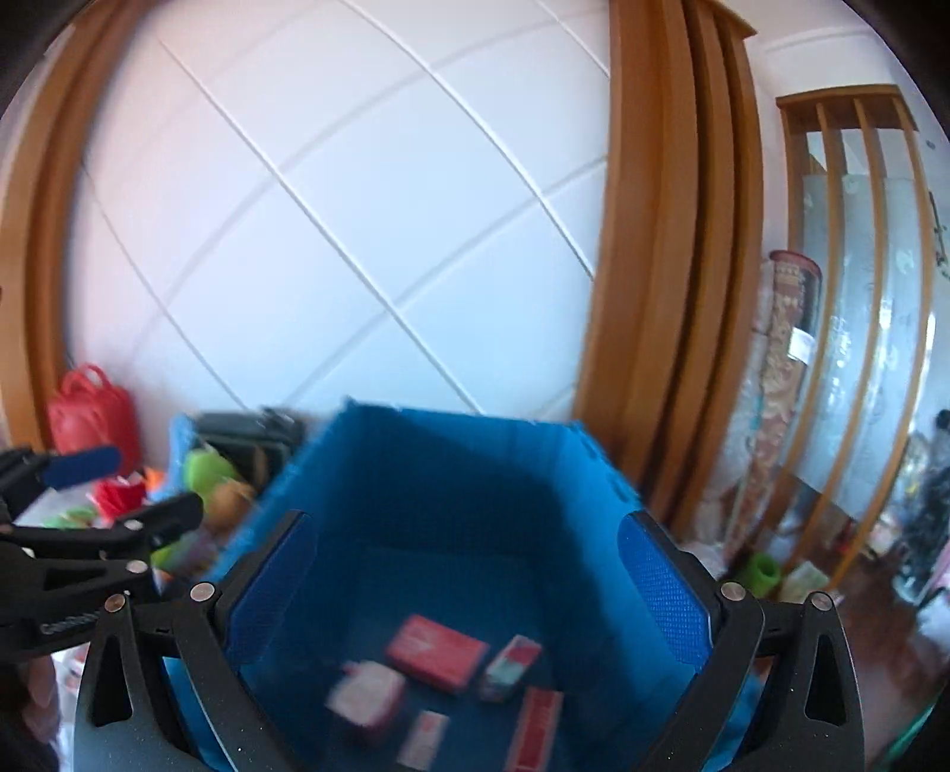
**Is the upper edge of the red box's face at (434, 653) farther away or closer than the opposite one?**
Farther away

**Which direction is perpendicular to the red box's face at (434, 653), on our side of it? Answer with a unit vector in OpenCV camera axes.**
[0.12, -0.94, -0.31]

